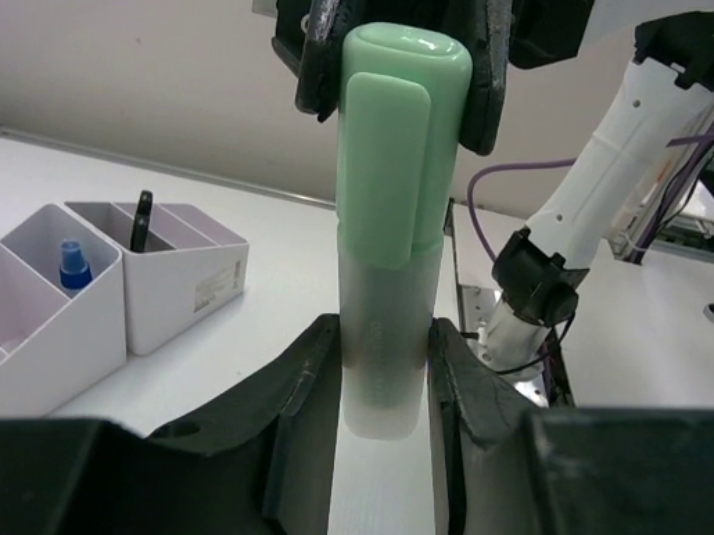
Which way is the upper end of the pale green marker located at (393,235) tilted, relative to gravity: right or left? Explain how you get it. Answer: Ends: upper (407,24); lower (380,437)
Axis, lower to upper (right, down, forward): (0.01, -0.75, -0.66)
Up: (0.19, -0.75, -0.64)
Result: Left
